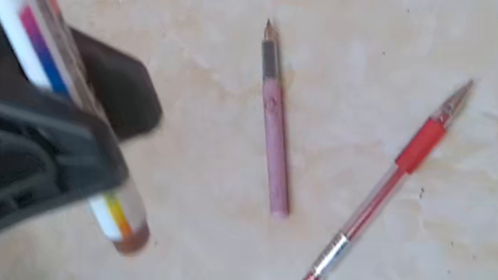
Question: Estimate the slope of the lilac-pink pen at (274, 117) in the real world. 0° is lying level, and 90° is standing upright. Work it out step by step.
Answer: Ends: lower (279, 216); upper (268, 21)
Axis, upper to lower (right, down, forward): (0.03, 0.97, -0.26)
Up: (-0.62, -0.19, -0.76)
Result: 0 degrees

